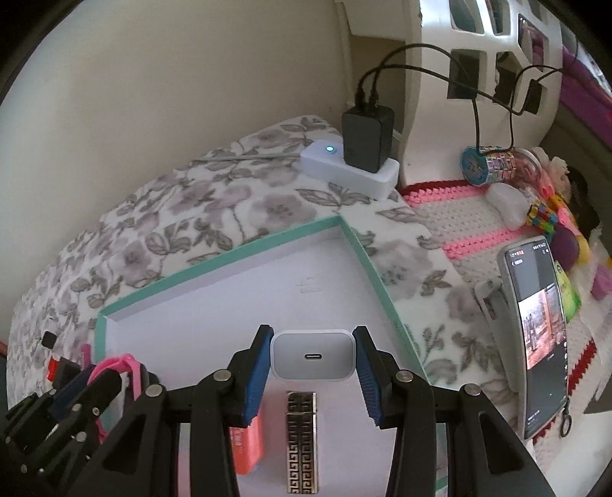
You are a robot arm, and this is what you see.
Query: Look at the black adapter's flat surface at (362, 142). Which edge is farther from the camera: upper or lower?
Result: lower
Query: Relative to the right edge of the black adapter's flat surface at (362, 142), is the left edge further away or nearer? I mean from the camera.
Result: further away
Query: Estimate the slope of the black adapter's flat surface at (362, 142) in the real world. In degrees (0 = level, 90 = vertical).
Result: 88°
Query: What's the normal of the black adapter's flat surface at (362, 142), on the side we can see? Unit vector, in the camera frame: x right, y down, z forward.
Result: (-0.53, 0.75, -0.40)
